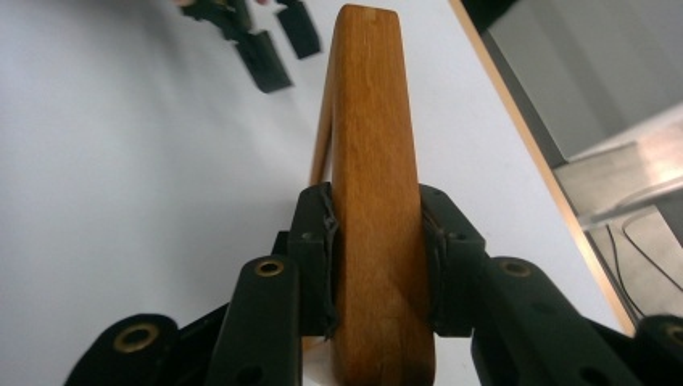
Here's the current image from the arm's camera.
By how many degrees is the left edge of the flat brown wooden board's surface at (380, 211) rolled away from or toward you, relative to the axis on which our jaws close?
10 deg toward me
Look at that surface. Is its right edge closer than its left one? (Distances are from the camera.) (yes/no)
no
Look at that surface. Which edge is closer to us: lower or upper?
the lower edge
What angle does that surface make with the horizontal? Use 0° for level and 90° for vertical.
15 deg
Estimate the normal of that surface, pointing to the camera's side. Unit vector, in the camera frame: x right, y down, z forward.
[0.19, -0.40, -0.90]
